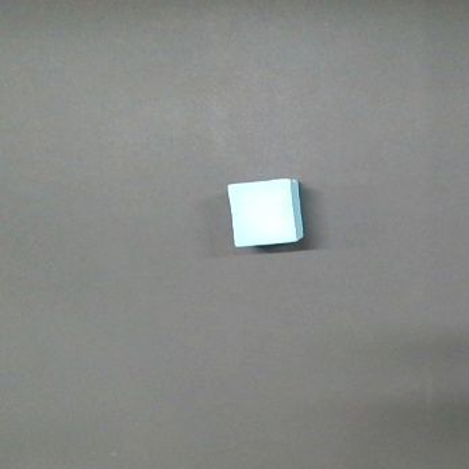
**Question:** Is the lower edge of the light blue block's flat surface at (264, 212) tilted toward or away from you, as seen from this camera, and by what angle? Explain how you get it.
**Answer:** Normal (right, down, forward): (-0.27, 0.07, -0.96)
Result: 1° away from me

